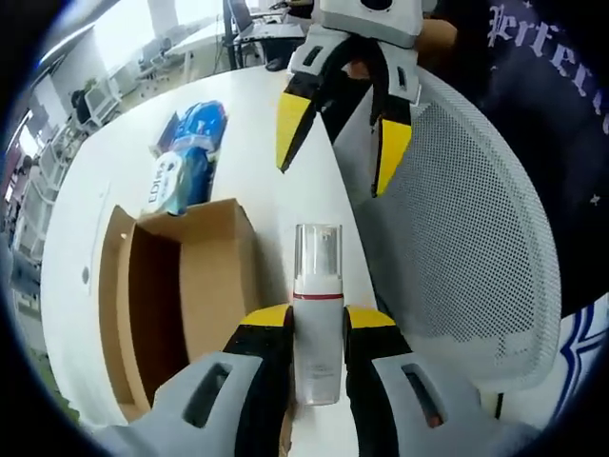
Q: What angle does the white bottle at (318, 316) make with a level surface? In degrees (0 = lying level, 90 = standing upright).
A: 11 degrees
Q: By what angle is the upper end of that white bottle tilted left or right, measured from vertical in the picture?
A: 1 degree left
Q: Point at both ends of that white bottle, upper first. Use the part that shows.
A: (316, 224) and (319, 405)
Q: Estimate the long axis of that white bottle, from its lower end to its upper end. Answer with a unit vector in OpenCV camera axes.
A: (0.00, -0.98, 0.21)
